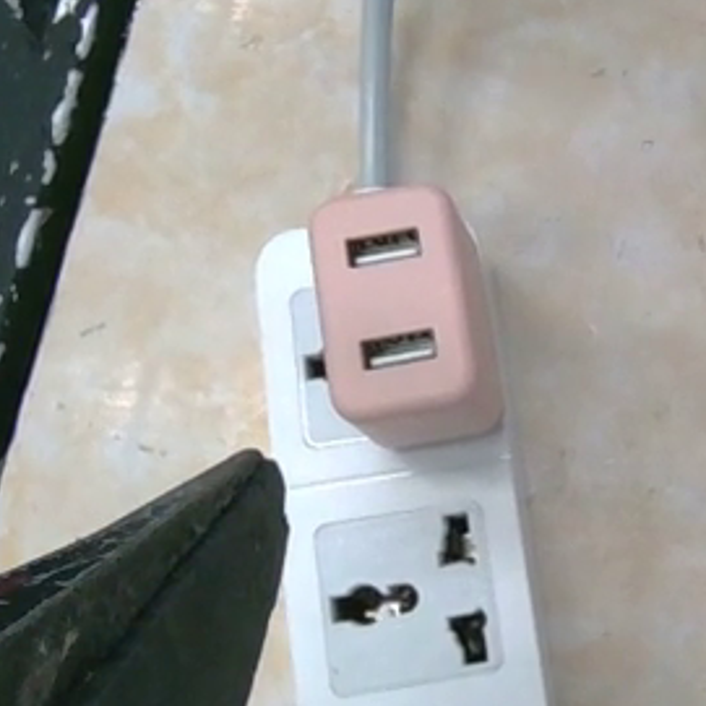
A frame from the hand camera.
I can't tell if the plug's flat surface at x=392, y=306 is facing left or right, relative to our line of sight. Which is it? Left.
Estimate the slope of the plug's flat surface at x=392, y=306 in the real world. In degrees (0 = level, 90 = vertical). 1 degree.
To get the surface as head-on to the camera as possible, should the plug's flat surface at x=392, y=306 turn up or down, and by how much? Turn it down by 13 degrees.
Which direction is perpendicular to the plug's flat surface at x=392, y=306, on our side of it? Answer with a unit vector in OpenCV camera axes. (-0.20, -0.18, -0.96)
